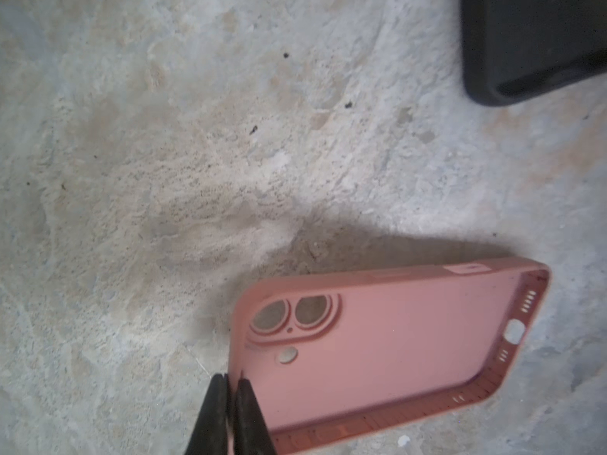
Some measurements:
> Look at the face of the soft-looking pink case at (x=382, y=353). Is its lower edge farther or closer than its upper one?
Farther
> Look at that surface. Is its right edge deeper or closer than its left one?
Deeper
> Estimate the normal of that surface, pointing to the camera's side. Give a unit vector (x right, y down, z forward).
x=0.48, y=0.27, z=-0.84
